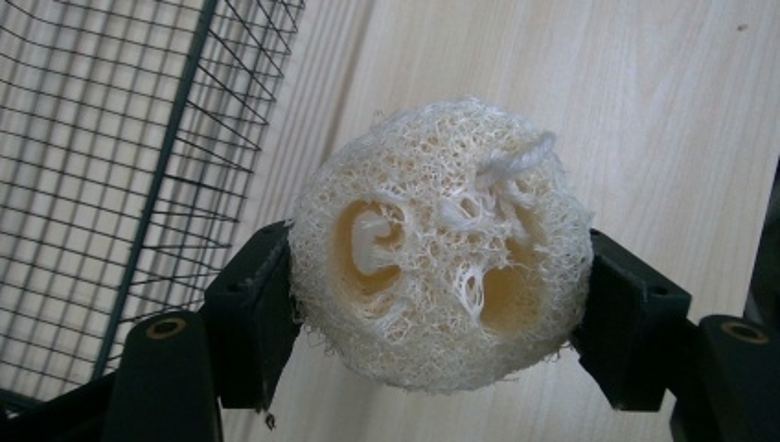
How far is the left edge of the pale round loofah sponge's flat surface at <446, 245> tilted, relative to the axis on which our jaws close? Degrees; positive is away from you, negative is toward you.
-1
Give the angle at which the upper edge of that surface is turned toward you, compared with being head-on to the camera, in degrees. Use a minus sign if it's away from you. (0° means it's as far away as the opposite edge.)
7
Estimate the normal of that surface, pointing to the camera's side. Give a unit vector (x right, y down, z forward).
(0.02, 0.06, -1.00)
